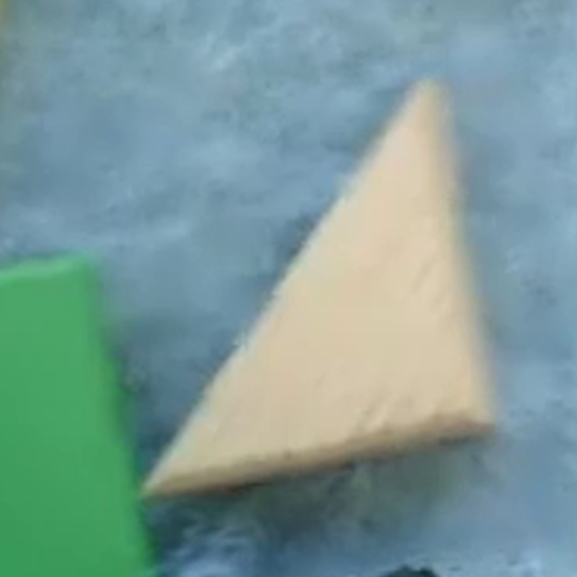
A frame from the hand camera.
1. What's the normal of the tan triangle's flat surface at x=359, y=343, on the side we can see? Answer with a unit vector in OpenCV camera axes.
x=-0.31, y=-0.18, z=-0.93
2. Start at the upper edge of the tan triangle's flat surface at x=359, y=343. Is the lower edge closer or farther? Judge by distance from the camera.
Closer
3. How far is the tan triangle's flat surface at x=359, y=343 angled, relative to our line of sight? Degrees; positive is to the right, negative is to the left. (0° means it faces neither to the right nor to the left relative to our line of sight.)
-15
